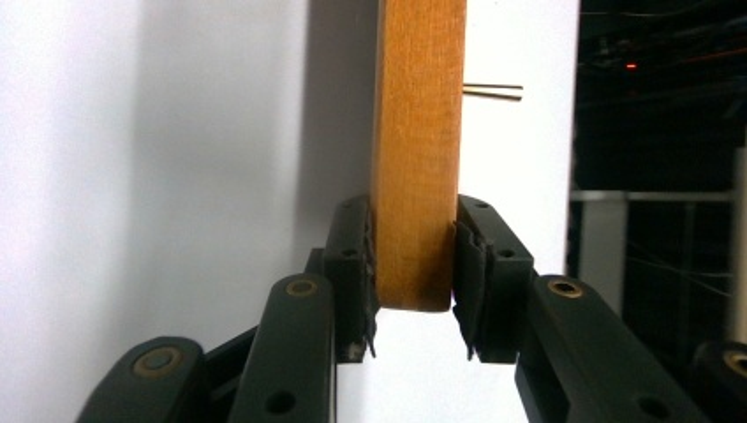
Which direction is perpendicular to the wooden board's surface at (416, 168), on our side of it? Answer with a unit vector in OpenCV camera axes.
(0.00, 0.07, -1.00)
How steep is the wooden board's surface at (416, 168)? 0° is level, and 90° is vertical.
45 degrees
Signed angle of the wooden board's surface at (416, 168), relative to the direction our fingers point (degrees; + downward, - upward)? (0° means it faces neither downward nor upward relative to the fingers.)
-13
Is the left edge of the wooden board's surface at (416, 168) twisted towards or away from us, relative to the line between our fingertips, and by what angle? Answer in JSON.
{"direction": "none", "degrees": 0}
